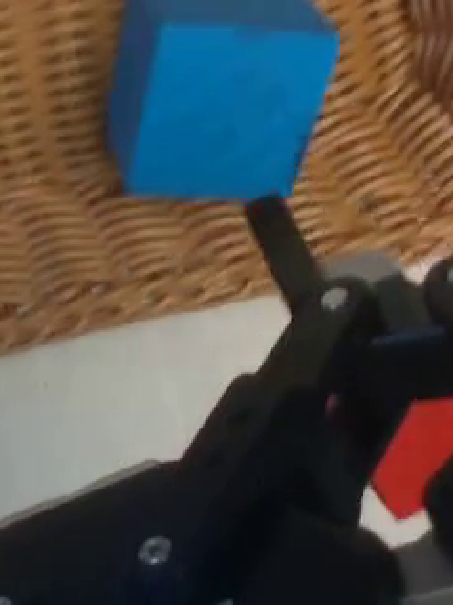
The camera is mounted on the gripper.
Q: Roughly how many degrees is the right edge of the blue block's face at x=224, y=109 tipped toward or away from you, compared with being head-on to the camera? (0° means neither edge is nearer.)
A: 11° away from me
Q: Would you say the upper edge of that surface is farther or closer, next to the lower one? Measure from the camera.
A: Closer
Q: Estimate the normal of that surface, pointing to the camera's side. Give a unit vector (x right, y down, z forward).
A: [0.17, 0.52, -0.84]
